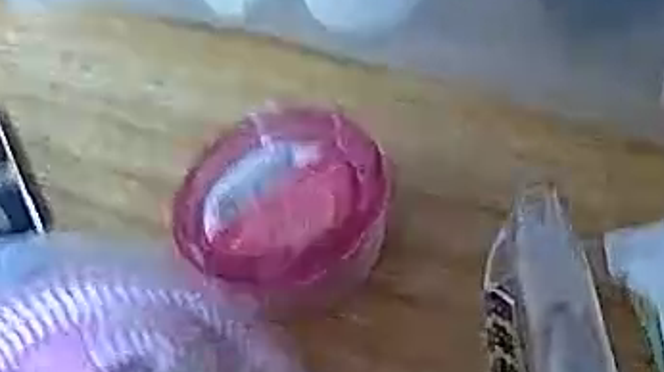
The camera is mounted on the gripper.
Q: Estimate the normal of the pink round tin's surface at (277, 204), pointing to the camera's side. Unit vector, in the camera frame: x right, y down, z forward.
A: [-0.26, -0.65, -0.72]
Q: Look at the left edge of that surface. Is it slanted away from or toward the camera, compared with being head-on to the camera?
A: away from the camera
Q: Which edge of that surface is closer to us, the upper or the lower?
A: the lower edge
